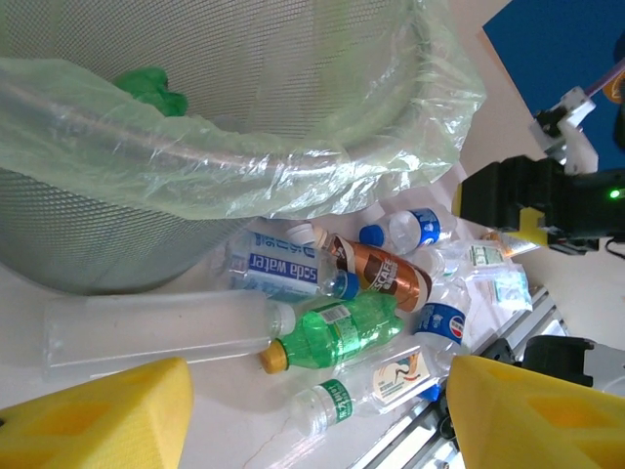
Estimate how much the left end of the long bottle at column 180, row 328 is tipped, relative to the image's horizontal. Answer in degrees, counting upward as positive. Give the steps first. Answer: Ends: left column 42, row 341; right column 295, row 318
Result: -5
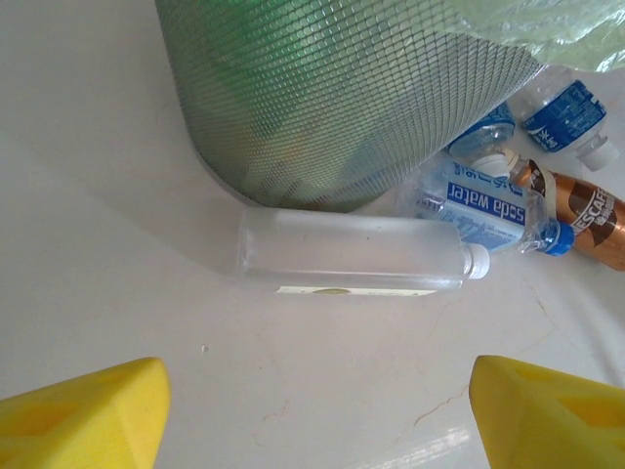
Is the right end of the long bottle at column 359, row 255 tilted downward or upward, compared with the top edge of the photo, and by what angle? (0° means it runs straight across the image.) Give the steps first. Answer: Ends: right column 489, row 262; left column 238, row 249
Result: down by 3°
